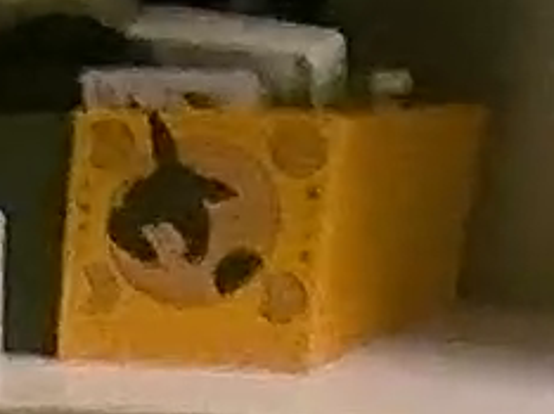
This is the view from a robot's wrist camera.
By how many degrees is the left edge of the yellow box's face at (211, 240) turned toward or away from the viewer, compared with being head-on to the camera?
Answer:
Away from the viewer by 19 degrees
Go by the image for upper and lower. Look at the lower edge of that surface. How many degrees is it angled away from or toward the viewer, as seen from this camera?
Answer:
Away from the viewer by 4 degrees
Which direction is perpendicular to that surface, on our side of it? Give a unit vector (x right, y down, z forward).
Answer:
(-0.30, 0.04, -0.95)
